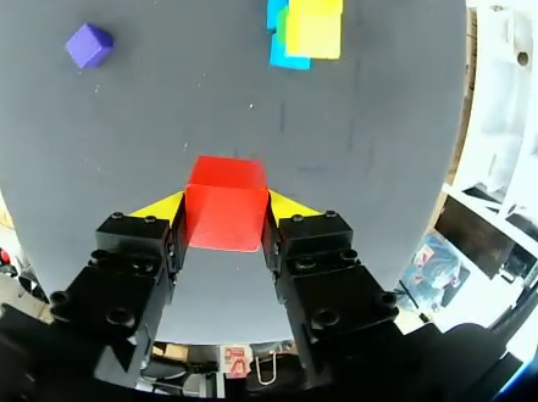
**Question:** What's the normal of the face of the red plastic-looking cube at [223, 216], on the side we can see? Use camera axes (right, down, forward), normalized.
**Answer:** (0.10, 0.48, -0.87)

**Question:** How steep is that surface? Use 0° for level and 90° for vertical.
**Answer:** 5°

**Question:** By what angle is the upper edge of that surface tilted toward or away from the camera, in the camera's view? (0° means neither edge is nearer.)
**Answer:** Toward by 32°

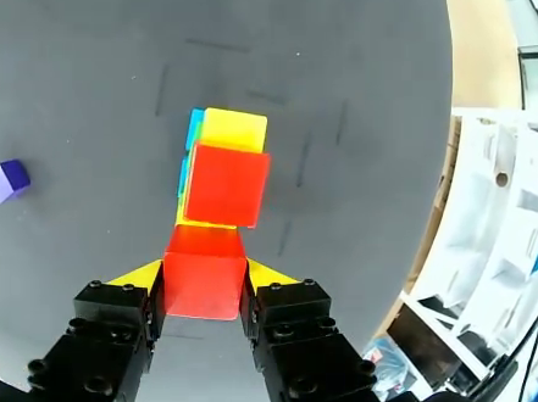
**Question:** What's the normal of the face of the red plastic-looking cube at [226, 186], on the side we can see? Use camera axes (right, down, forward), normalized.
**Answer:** (0.28, 0.40, -0.87)

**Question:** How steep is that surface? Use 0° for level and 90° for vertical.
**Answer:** 7°

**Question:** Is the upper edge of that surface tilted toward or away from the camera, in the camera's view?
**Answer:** Toward

